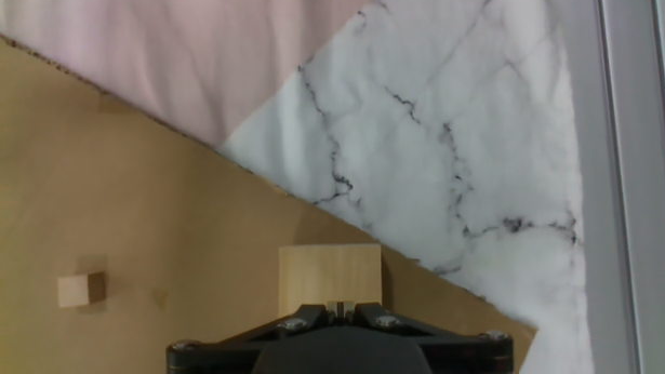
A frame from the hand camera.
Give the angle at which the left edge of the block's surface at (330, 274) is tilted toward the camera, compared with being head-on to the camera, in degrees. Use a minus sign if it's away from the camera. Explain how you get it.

Normal (right, down, forward): (-0.04, -0.11, -0.99)
Result: -3

